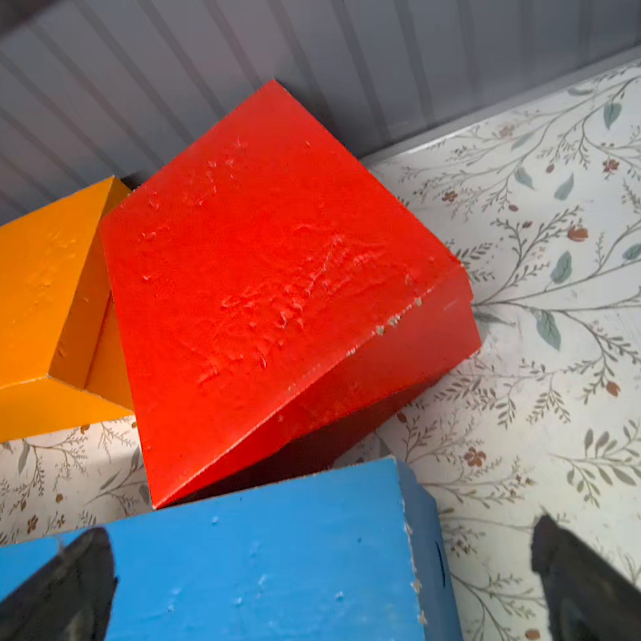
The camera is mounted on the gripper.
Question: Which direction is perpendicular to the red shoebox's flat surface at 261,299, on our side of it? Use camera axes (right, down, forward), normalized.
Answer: [-0.42, -0.46, -0.78]

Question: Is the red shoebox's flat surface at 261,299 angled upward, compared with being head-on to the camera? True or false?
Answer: true

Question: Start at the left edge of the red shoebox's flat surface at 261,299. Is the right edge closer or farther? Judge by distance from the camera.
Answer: closer

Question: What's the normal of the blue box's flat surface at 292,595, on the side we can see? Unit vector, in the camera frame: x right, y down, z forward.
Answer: [-0.42, -0.46, -0.78]

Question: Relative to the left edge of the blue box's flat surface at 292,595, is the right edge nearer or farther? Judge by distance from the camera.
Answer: nearer

